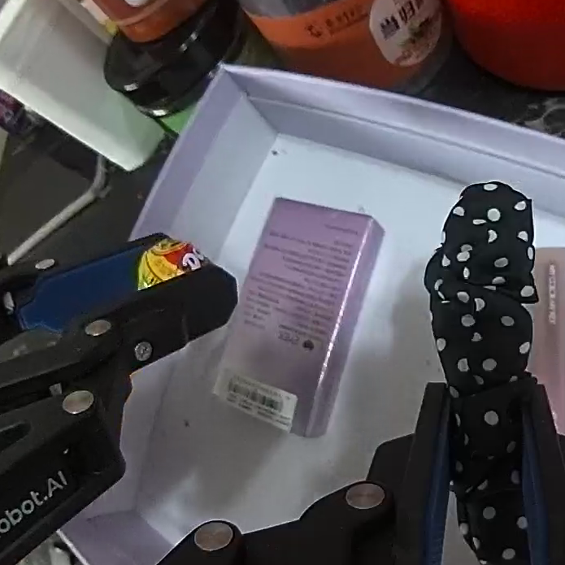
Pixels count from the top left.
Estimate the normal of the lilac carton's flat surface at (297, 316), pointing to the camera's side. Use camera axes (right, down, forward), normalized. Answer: (-0.51, -0.23, -0.83)
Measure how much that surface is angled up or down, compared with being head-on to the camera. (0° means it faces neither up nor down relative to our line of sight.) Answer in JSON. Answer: {"direction": "up", "degrees": 11}
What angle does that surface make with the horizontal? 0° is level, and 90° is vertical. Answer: 1°.
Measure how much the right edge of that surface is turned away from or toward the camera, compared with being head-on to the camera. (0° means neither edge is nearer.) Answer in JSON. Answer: {"direction": "toward", "degrees": 30}
